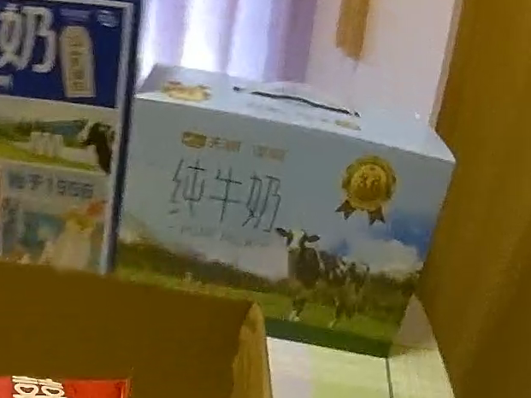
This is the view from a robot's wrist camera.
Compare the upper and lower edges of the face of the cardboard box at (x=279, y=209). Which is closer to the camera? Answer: the upper edge
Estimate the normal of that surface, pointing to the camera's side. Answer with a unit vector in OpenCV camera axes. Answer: x=0.02, y=0.39, z=-0.92
